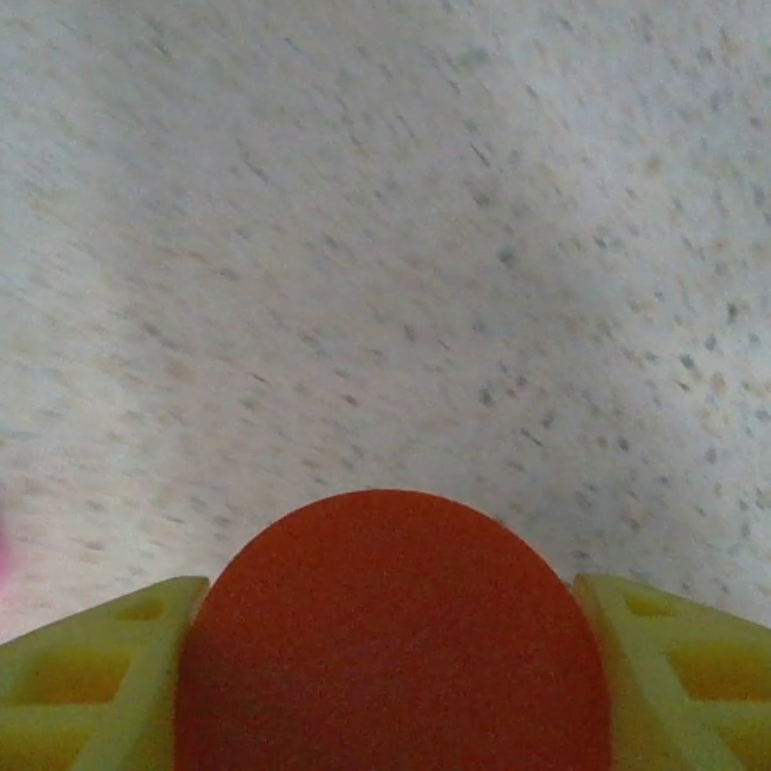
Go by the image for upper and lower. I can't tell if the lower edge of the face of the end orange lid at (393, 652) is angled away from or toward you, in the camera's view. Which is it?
toward me
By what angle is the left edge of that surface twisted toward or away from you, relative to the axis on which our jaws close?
1° toward me
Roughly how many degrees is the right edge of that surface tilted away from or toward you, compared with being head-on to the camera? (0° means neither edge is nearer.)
1° away from me
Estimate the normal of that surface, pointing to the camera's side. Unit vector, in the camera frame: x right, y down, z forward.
(0.00, -0.55, -0.83)
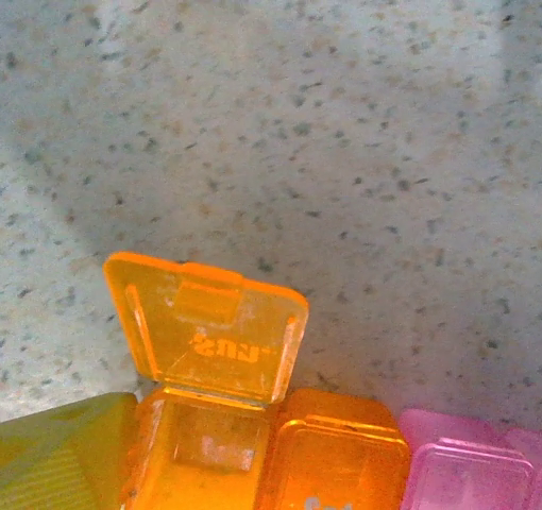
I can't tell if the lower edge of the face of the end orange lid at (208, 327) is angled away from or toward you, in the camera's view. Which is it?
away from me
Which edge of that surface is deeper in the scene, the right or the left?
the left edge
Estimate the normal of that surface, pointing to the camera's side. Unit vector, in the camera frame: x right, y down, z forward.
(-0.13, 0.29, -0.95)
